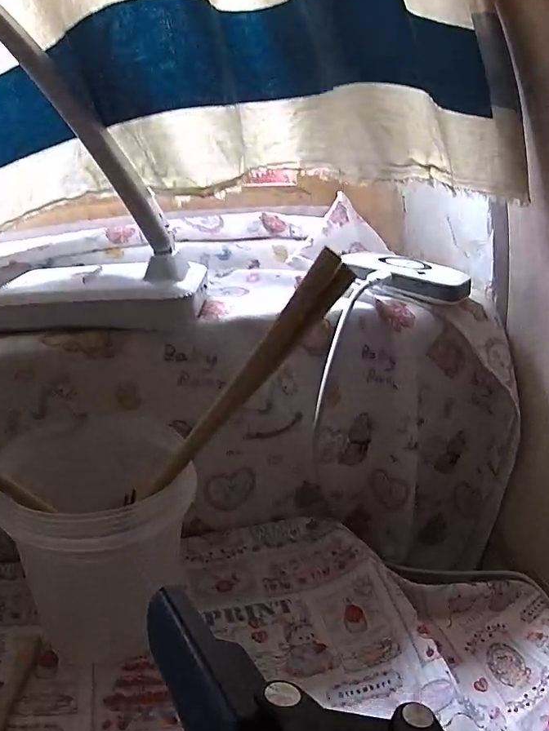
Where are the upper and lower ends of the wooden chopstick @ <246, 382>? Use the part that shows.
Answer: <342, 259> and <141, 502>
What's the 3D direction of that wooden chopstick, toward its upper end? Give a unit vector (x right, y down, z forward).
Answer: x=0.63, y=-0.72, z=-0.31
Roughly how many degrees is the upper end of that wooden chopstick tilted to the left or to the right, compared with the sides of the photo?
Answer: To the right by 40 degrees
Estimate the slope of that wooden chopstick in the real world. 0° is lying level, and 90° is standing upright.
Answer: 52 degrees
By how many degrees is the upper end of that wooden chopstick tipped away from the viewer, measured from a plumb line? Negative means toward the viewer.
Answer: -8
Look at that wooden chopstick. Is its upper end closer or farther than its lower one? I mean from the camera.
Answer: Closer
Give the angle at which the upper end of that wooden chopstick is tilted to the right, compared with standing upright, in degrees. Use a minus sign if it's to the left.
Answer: 37
